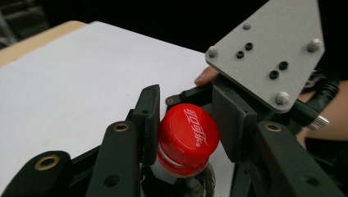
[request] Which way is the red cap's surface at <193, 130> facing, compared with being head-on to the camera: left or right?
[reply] Right
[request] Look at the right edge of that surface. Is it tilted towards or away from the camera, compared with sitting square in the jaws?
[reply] Away from the camera
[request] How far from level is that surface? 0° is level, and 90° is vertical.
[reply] 8°
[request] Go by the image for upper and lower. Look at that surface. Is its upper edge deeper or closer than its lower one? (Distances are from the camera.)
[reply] Deeper
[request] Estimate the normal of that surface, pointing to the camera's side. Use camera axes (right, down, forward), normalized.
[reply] (0.22, -0.59, -0.78)
